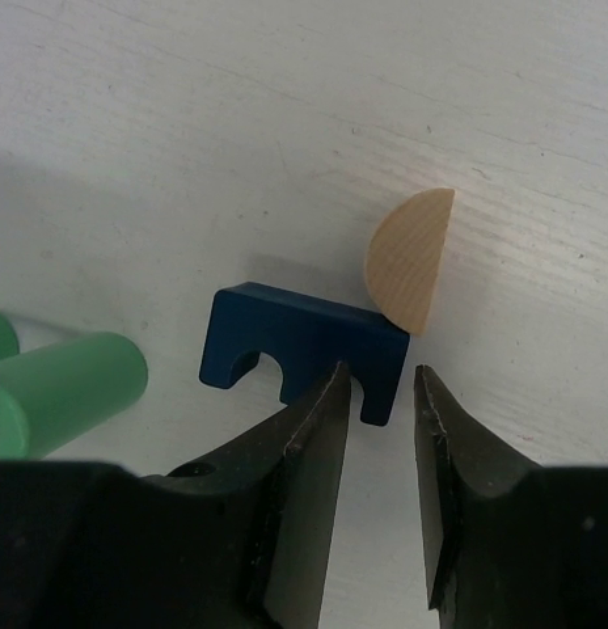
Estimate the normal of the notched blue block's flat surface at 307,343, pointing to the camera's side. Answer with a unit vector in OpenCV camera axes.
(-0.20, 0.16, -0.97)
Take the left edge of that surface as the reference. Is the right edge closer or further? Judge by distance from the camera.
closer
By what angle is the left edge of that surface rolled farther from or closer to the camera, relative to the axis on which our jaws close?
farther by 1 degree
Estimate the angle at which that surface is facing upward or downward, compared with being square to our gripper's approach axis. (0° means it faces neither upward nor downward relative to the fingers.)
up by 41 degrees
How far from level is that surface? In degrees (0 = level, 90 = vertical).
2 degrees
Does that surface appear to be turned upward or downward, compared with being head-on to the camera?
down
